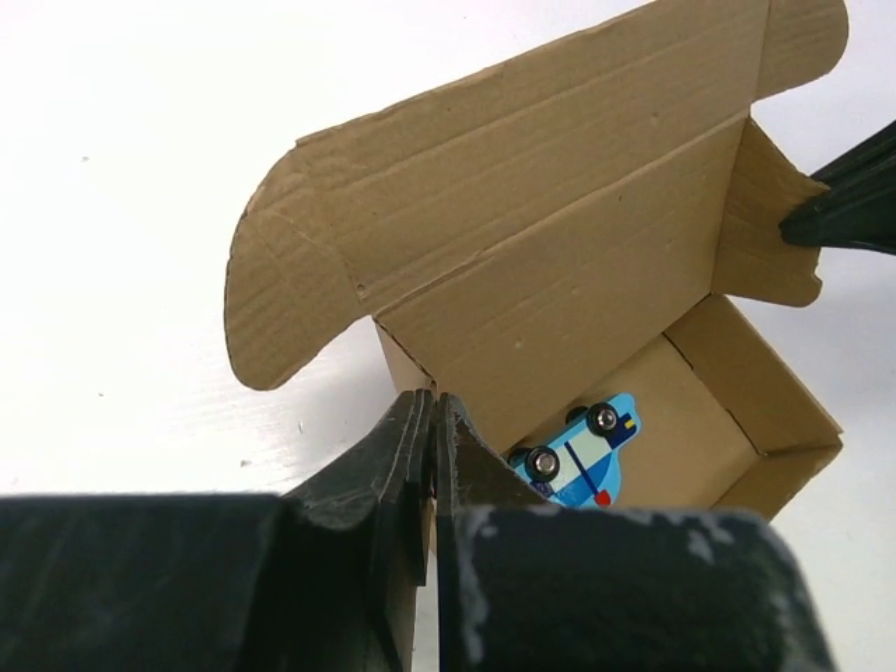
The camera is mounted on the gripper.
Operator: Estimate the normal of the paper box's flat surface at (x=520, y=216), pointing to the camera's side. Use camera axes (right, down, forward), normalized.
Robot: [0.58, 0.49, -0.65]
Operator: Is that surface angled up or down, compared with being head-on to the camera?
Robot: Down.
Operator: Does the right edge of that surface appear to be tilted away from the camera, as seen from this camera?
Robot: Yes.
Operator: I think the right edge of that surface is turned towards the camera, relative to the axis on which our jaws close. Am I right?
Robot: No.
